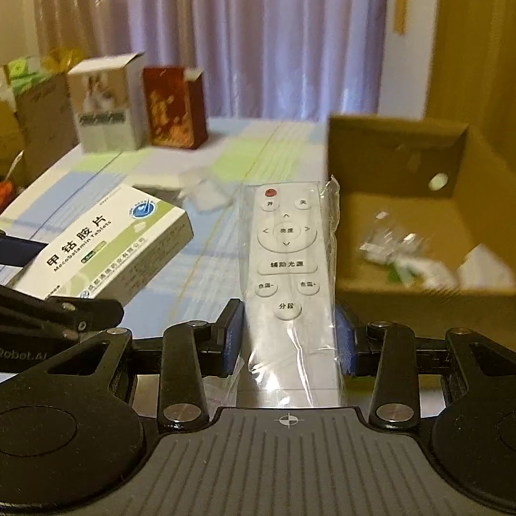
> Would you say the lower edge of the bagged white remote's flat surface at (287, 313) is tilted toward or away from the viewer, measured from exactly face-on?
Toward.
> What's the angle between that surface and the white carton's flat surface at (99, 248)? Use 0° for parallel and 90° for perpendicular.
1 degree.
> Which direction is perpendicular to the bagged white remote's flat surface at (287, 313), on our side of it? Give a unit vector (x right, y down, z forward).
(-0.13, -0.65, -0.74)
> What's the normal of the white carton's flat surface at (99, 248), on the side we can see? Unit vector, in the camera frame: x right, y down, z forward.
(-0.11, -0.65, -0.75)
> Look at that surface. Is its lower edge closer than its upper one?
Yes.
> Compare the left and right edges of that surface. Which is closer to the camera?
Right.
